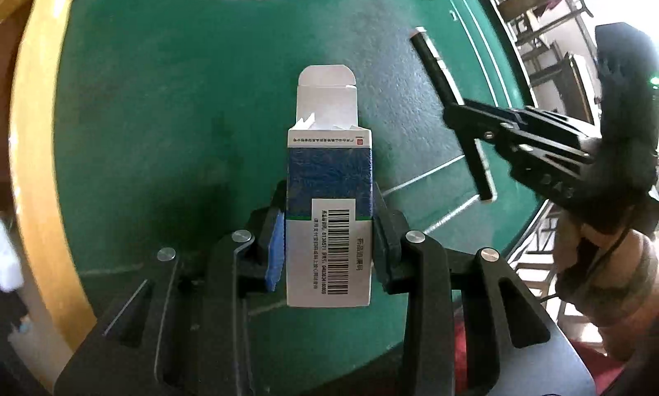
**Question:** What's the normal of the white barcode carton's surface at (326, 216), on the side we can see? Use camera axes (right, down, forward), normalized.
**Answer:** [-0.01, 0.03, -1.00]

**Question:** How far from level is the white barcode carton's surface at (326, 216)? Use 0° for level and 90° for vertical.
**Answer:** 24 degrees.

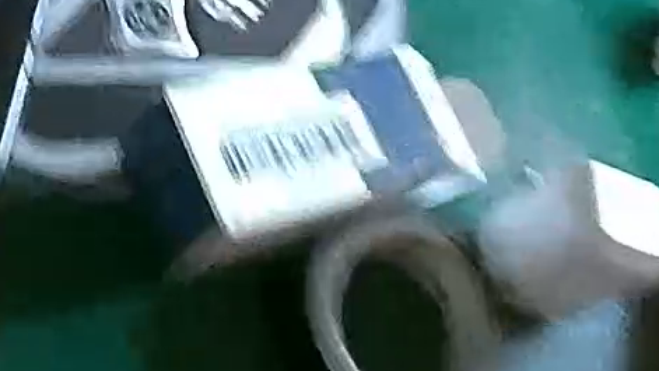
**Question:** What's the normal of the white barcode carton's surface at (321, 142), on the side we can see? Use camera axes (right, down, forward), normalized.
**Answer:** [0.48, -0.39, -0.78]

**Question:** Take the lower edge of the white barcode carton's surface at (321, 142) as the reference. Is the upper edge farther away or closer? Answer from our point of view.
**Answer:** Farther away.

